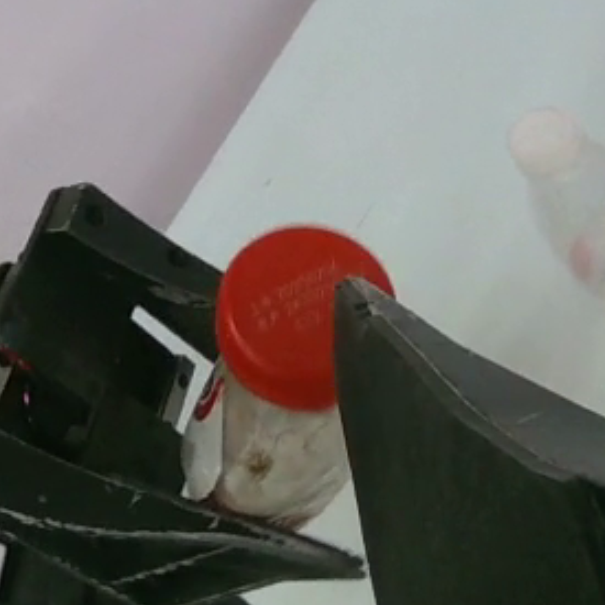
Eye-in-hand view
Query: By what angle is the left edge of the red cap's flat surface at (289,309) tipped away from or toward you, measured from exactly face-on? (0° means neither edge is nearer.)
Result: 0°
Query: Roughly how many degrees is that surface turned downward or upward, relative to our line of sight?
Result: upward by 26°
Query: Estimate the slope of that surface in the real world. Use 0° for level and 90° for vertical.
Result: 35°
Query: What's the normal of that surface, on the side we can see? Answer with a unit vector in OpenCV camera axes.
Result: [0.01, -0.44, -0.90]
